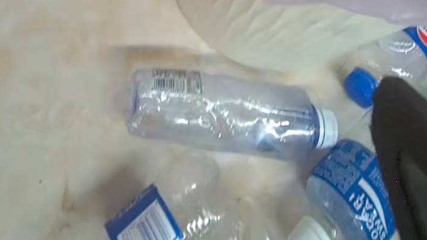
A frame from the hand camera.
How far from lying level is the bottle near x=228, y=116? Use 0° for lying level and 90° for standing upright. 2°
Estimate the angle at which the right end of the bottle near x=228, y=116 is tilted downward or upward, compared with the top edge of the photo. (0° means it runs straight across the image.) downward by 10°
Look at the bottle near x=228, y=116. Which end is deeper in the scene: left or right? the right end
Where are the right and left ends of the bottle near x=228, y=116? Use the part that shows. x=337, y=135 and x=128, y=98
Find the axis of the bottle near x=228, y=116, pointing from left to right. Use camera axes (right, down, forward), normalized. x=0.95, y=0.11, z=0.30
